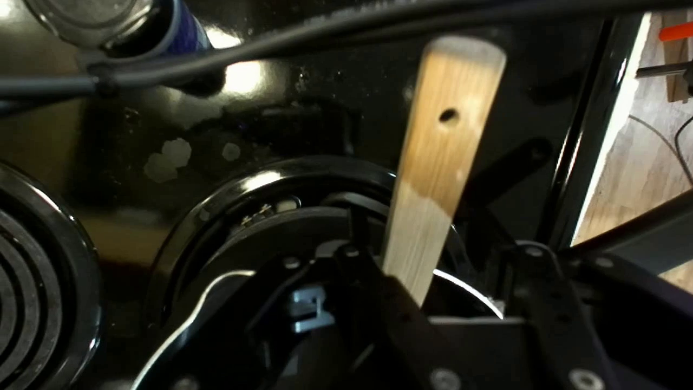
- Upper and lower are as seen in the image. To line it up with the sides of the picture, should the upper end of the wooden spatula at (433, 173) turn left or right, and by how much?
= turn it 14° left
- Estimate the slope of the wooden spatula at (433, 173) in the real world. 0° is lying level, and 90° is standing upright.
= 22°
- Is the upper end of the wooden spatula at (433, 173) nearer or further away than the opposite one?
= nearer
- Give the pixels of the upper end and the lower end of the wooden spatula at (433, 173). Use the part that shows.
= (467, 37) and (400, 299)
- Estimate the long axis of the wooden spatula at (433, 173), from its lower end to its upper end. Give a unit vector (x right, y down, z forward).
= [0.12, -0.86, -0.50]
